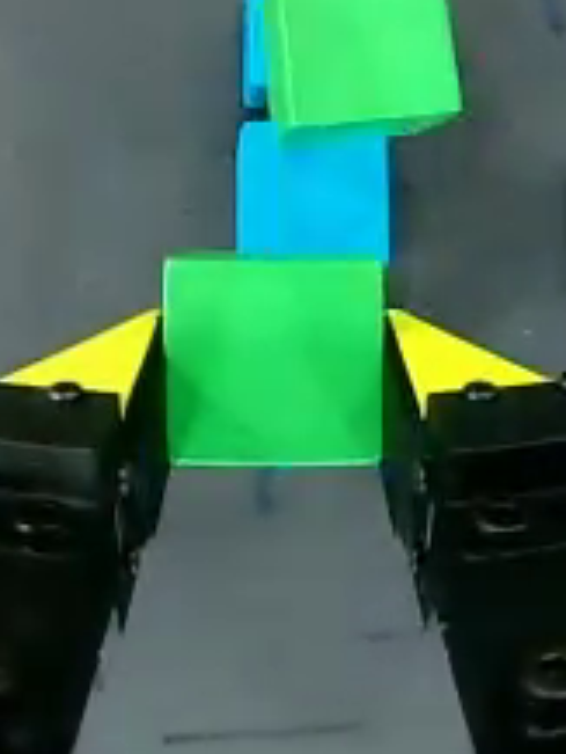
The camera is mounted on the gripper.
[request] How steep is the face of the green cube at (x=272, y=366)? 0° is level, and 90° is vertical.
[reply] 1°
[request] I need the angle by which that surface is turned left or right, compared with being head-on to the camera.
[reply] 1° right
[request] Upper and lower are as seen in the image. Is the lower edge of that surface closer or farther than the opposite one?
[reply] farther
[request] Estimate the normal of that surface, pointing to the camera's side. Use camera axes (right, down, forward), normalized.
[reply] x=0.03, y=0.19, z=-0.98
